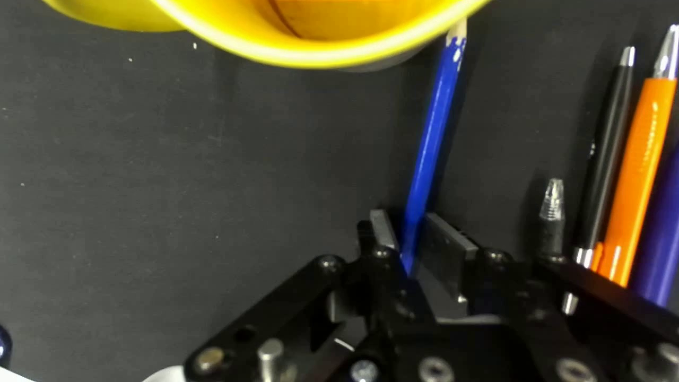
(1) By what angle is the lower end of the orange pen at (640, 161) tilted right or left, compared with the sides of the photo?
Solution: 14° left
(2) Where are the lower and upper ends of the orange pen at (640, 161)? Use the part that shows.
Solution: (609, 282) and (675, 24)
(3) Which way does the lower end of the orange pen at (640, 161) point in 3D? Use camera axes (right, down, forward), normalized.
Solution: [-0.05, 0.97, 0.25]
